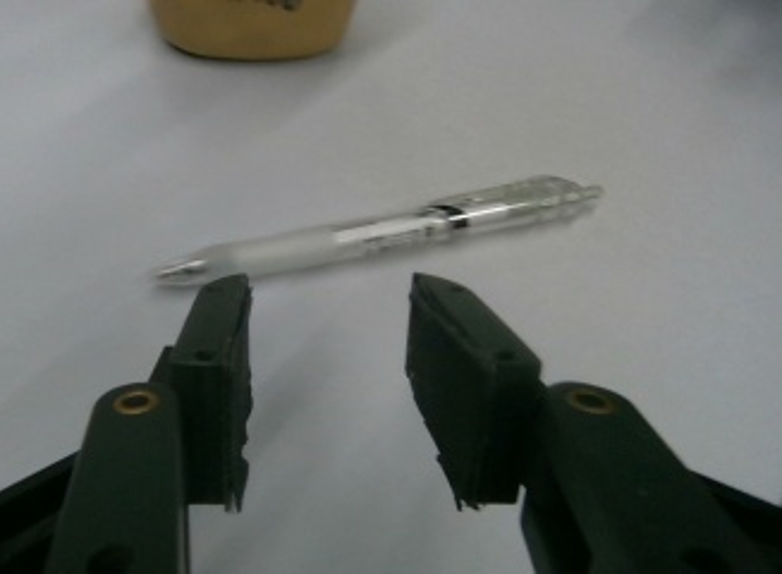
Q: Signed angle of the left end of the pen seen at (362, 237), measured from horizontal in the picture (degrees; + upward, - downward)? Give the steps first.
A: Ends: left (154, 278); right (601, 190)
Result: -11
